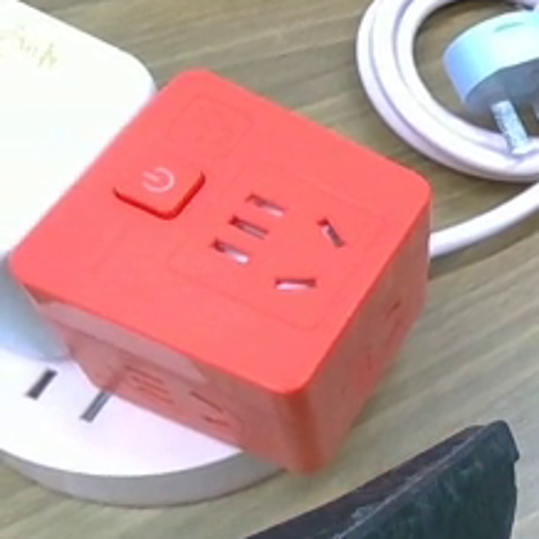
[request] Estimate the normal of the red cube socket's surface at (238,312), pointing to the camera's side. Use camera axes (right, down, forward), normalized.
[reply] x=-0.09, y=-0.43, z=-0.90
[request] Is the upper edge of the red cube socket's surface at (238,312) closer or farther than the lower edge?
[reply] farther
